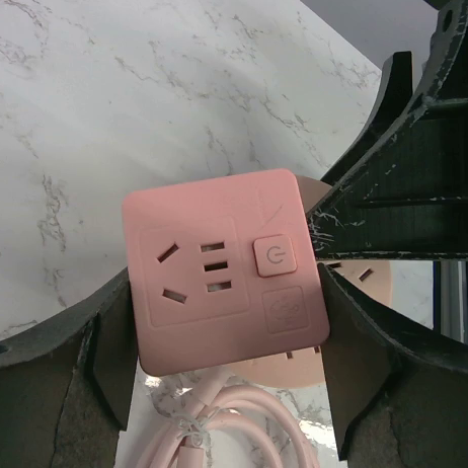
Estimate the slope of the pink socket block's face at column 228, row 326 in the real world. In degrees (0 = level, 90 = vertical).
31 degrees

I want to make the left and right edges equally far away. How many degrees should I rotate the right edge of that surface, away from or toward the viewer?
turn it toward the viewer by 1 degree

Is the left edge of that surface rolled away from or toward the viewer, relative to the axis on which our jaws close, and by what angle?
toward by 3 degrees

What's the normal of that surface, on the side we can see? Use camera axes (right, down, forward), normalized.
[0.03, -0.20, -0.98]

